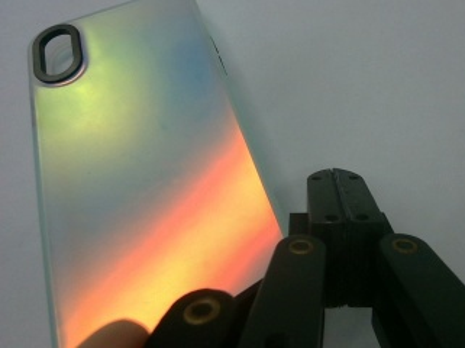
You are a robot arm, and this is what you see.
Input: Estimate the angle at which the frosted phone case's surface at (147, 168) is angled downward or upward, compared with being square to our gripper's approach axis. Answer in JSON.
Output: {"direction": "up", "degrees": 39}
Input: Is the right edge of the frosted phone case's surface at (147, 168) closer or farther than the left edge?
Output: Closer.
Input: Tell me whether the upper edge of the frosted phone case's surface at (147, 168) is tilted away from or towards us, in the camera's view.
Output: Away.
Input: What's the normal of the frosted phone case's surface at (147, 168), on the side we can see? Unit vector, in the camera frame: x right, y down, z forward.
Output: x=-0.20, y=-0.37, z=-0.91
